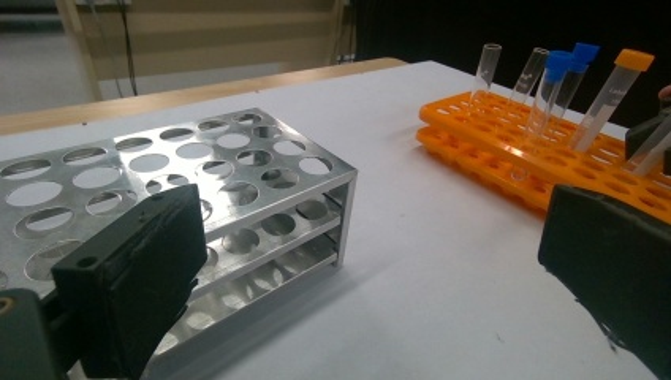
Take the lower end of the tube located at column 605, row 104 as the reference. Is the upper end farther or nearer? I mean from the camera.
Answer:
Nearer
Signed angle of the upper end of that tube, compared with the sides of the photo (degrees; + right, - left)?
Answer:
32
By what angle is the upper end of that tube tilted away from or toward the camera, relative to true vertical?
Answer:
4° away from the camera
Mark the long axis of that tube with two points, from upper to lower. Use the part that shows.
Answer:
column 638, row 51 and column 576, row 150
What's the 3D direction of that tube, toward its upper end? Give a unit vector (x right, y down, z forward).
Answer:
(0.17, -0.82, -0.54)
